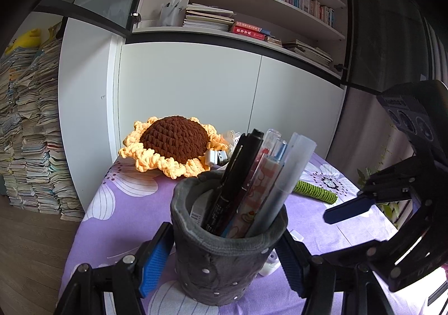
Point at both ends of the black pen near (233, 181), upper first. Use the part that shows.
(258, 130) and (207, 231)
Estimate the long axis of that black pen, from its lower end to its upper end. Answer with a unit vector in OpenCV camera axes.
(0.42, -0.89, -0.15)
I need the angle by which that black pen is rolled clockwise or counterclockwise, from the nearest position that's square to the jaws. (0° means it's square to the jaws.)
25 degrees clockwise.
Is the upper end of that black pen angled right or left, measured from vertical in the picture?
Right.
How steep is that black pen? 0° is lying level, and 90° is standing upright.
68 degrees.
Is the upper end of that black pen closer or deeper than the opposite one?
Closer.
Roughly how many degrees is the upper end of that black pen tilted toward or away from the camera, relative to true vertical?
16 degrees away.
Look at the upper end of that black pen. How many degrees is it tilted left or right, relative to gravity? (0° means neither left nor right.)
15 degrees right.
